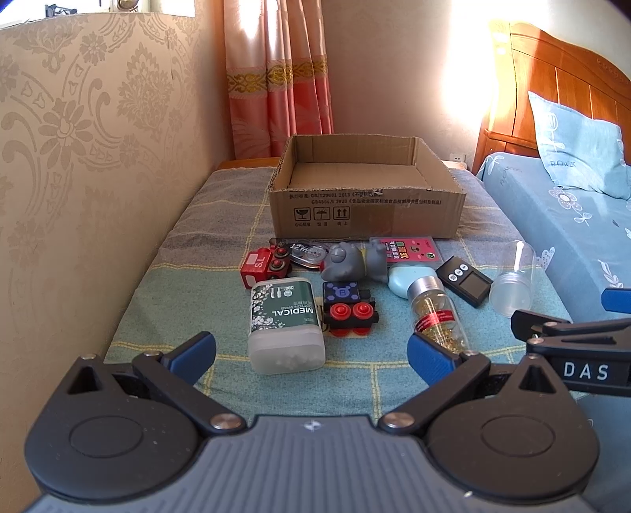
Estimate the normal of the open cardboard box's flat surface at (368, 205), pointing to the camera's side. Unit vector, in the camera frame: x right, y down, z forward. (-0.02, 0.65, -0.76)
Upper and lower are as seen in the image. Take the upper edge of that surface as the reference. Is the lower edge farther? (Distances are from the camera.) Yes
